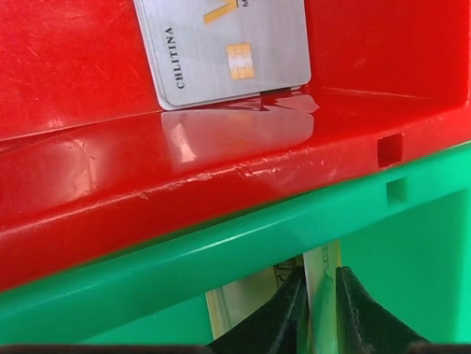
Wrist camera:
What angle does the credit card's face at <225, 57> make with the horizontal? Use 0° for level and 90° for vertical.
3°
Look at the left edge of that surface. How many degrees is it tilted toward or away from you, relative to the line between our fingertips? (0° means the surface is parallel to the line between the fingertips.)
toward me by 32°
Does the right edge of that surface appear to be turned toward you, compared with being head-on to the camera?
nope
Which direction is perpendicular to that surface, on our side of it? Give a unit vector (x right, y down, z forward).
[0.33, 0.17, -0.93]
